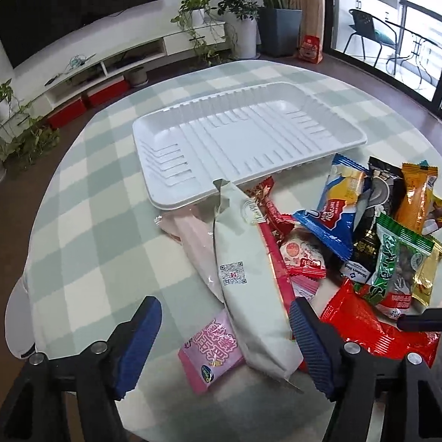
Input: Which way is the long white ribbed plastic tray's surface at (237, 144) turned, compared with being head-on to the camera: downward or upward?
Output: up
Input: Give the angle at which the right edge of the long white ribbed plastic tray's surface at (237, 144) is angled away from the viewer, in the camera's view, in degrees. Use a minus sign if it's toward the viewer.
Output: -5
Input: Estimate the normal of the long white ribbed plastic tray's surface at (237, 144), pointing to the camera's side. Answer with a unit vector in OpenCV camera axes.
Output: (-0.10, -0.57, -0.82)
